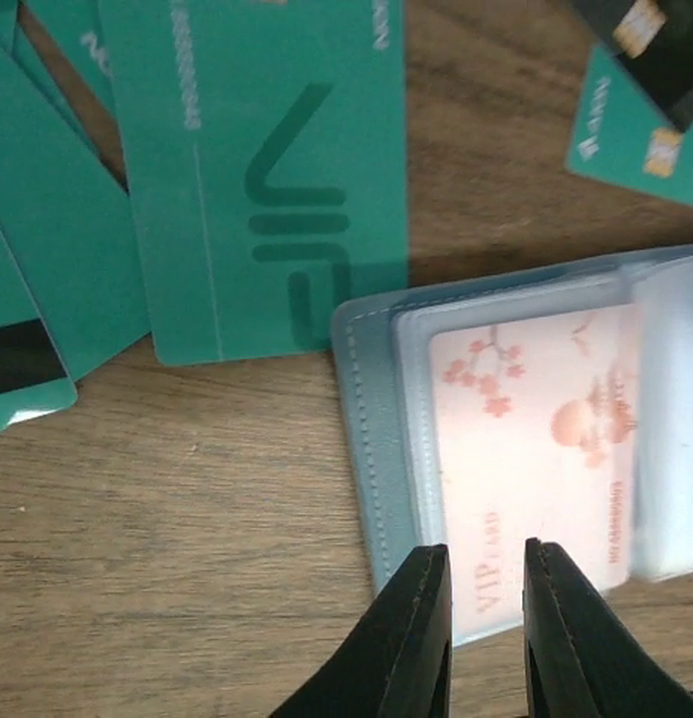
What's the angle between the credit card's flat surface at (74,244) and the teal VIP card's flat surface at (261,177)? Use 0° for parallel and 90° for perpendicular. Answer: 1°.
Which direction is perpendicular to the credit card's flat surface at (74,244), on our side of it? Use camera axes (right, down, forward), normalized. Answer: (0.14, 0.28, -0.95)
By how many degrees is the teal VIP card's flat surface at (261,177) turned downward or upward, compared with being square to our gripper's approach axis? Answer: 7° upward.
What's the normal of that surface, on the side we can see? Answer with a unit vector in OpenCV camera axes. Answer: (0.16, 0.28, -0.95)
